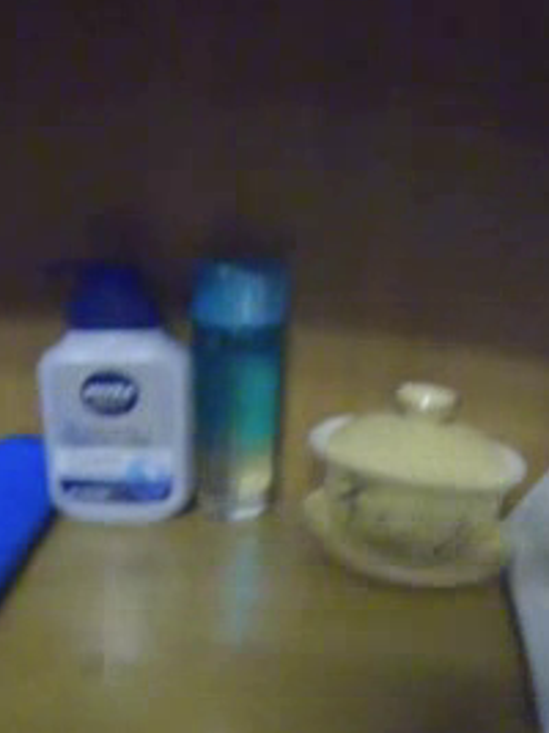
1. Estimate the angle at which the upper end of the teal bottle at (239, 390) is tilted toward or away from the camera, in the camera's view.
20° toward
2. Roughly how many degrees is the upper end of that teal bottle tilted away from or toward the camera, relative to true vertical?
1° toward
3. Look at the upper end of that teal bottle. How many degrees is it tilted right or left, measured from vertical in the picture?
0°
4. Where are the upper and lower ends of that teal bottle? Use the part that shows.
(237, 262) and (238, 520)
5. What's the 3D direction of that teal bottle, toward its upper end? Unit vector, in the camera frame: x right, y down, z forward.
[0.04, -0.95, -0.30]
